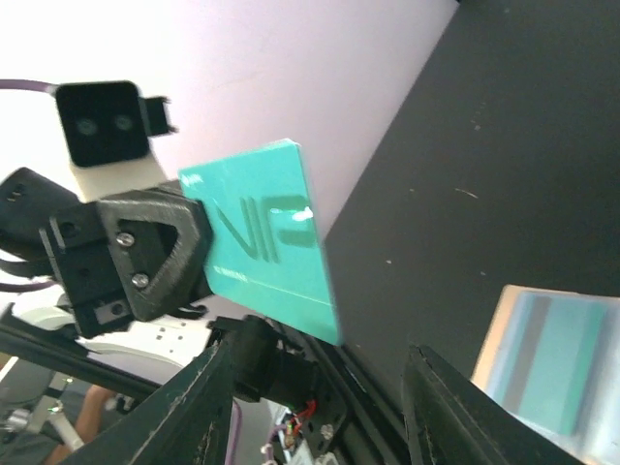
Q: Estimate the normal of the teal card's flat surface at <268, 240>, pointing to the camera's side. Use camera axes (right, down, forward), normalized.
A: (-0.77, 0.30, -0.57)
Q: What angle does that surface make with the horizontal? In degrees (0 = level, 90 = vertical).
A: 48°
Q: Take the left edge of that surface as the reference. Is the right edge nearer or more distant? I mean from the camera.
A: nearer
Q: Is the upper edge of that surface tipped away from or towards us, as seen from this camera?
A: towards
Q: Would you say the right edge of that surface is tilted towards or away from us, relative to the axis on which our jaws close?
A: towards
